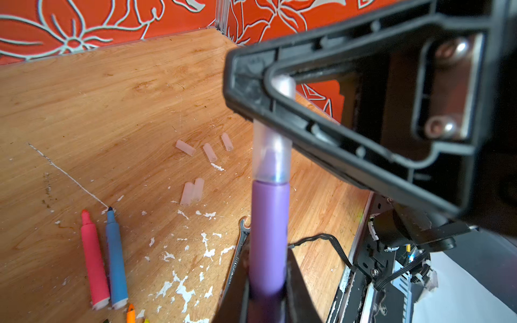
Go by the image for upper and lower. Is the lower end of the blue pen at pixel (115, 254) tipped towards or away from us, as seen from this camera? towards
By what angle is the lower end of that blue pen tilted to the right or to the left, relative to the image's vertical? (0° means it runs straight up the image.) 6 deg right
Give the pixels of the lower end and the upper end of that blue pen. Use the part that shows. (120, 308) and (110, 206)
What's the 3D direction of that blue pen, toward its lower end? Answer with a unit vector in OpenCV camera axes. [0.44, 0.80, -0.40]
